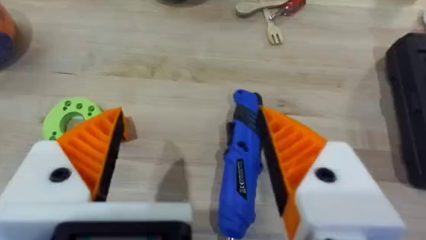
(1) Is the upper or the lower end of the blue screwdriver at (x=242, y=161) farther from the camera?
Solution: Upper.
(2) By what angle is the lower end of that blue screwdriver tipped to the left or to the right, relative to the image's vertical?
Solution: Left by 6°.
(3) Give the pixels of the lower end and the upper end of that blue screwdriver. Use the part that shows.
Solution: (x=234, y=239) and (x=248, y=90)
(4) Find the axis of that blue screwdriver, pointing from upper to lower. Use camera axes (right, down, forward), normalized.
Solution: (-0.14, 0.92, -0.38)
